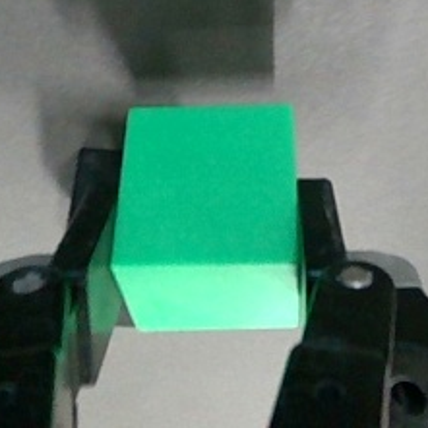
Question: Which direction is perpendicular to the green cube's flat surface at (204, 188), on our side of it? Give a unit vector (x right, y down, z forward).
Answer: (-0.06, -0.44, -0.89)

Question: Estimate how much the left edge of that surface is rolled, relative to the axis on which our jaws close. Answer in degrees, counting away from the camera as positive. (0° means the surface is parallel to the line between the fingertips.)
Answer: 0

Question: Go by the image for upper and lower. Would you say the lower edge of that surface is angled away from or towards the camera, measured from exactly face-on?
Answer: towards the camera

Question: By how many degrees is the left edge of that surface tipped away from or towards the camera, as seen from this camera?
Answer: away from the camera by 5°

